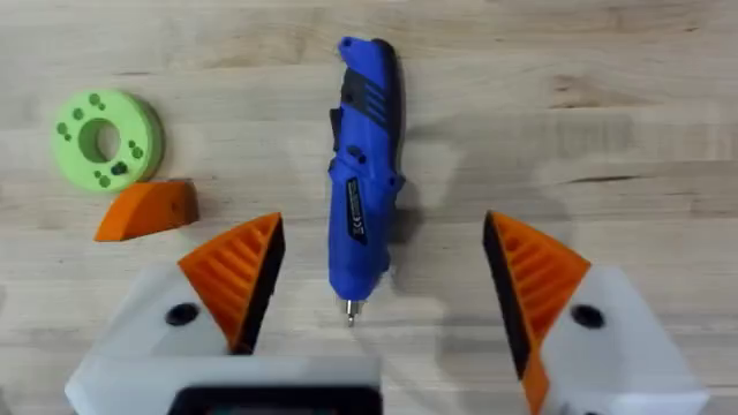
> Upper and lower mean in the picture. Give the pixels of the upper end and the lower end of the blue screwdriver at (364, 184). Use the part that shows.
(378, 39) and (350, 325)
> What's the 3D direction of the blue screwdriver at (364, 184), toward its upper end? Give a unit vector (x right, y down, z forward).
x=0.10, y=-0.99, z=-0.04
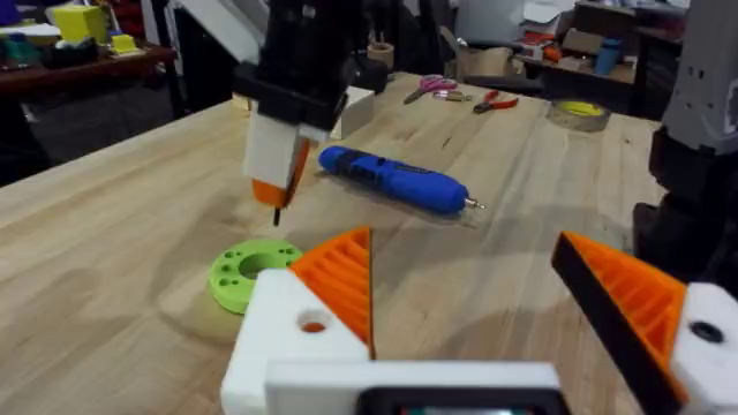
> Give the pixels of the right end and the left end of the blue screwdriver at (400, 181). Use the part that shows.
(483, 209) and (320, 153)
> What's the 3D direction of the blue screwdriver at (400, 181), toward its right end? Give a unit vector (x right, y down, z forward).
x=0.84, y=0.33, z=-0.44
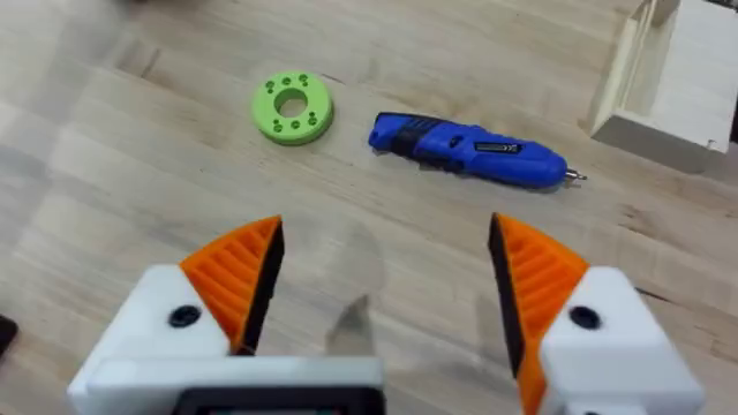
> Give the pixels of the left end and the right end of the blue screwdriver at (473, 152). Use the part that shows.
(371, 127) and (585, 180)
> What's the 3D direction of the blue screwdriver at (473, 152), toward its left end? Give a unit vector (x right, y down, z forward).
x=-0.95, y=-0.26, z=0.15
